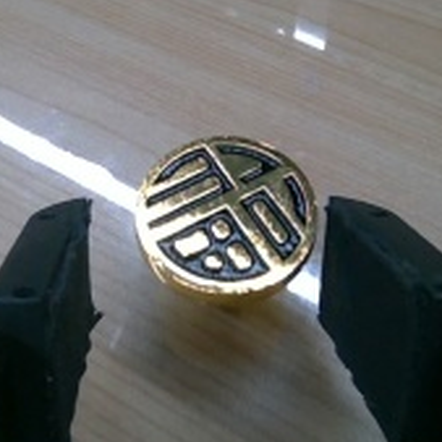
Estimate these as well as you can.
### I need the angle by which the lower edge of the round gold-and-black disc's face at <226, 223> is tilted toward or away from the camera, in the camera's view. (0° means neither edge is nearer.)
Toward by 25°

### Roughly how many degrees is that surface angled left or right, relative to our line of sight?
Right by 2°

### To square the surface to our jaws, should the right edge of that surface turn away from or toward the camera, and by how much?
Turn it away from the camera by 5°

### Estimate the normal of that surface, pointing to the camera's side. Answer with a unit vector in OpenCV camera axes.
[0.02, -0.43, -0.90]

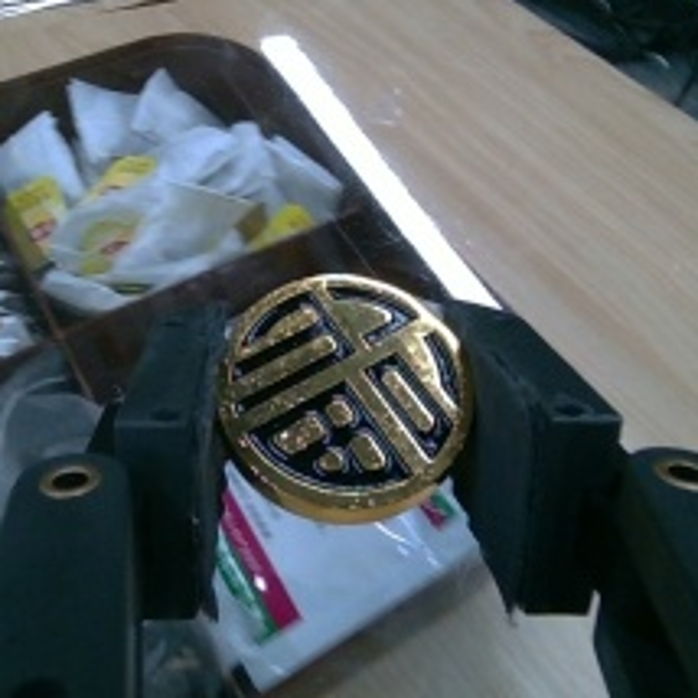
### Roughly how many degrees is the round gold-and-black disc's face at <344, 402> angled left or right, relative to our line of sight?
Left by 1°

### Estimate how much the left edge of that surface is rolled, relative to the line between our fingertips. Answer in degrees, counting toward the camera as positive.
-6

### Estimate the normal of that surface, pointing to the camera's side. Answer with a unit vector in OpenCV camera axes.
[-0.01, -0.54, -0.84]

